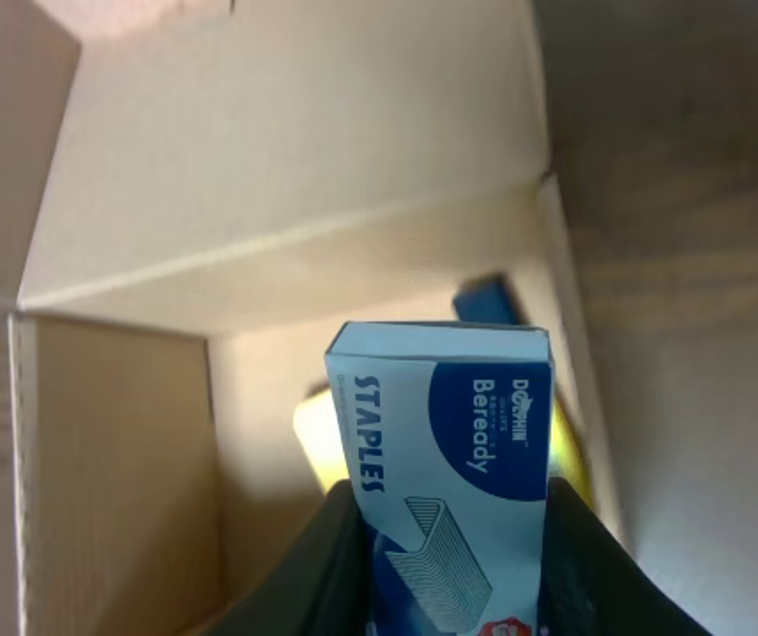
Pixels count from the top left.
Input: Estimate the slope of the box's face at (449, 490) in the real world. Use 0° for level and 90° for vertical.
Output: 30 deg
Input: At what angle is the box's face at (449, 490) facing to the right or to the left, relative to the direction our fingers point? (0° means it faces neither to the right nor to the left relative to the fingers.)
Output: to the left by 2 deg
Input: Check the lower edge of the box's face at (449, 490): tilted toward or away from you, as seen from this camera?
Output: away from me
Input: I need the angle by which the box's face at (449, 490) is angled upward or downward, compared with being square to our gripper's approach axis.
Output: upward by 5 deg
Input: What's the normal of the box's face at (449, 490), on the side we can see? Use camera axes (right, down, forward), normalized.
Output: [-0.15, 0.33, -0.93]
